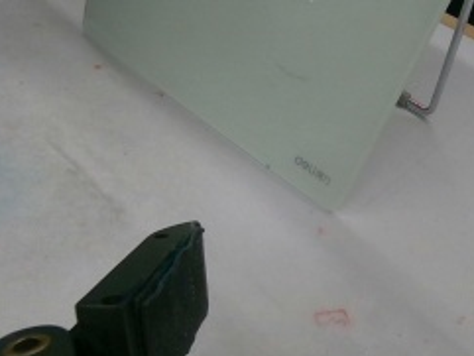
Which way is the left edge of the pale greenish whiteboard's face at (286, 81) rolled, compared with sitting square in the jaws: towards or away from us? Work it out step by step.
Normal (right, down, forward): (-0.66, 0.13, -0.74)
Line between the fingertips: (0.98, -0.01, -0.18)
Result: Away
